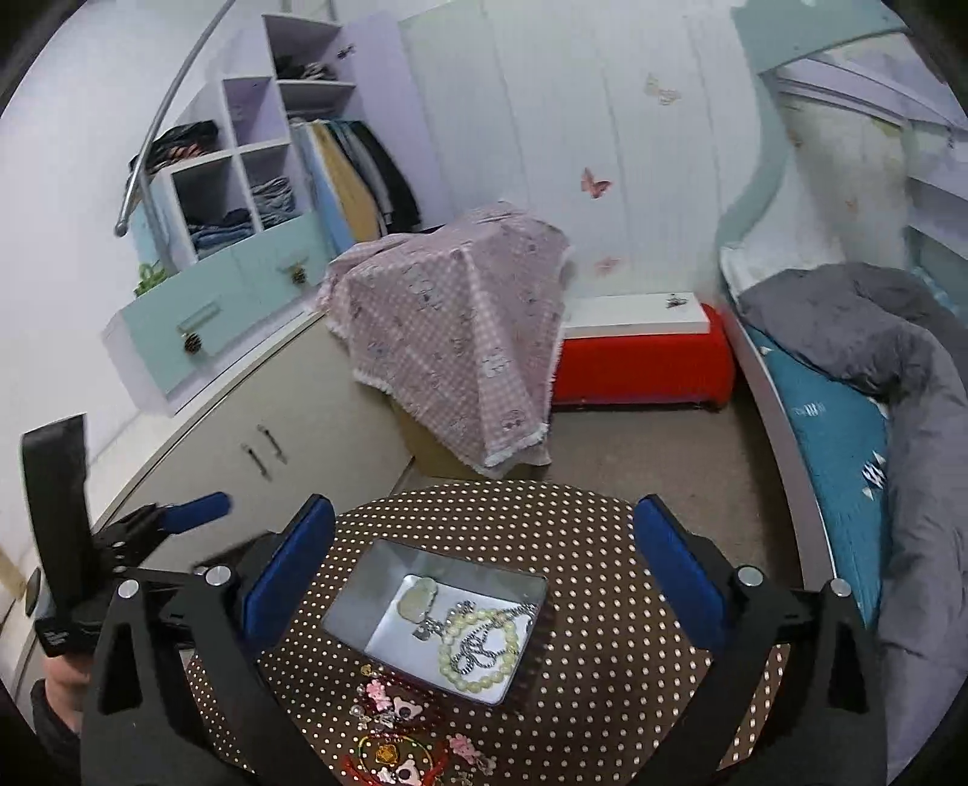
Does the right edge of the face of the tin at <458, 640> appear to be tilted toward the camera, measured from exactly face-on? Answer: yes
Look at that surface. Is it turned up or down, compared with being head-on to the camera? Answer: up
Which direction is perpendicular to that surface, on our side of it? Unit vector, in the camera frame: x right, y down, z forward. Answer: (-0.24, -0.79, -0.57)
